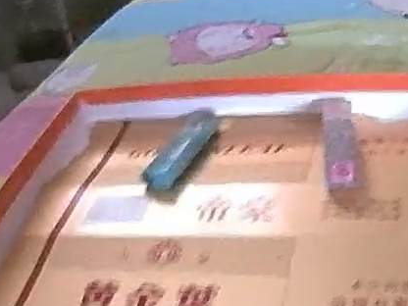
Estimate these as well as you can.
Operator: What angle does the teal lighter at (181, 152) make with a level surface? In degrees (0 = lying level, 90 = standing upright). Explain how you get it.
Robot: Ends: lower (149, 190); upper (213, 113)
Axis, upper to lower (right, down, forward): x=-0.42, y=0.54, z=-0.73
Up: x=-0.18, y=-0.83, z=-0.53
Result: 1 degree.
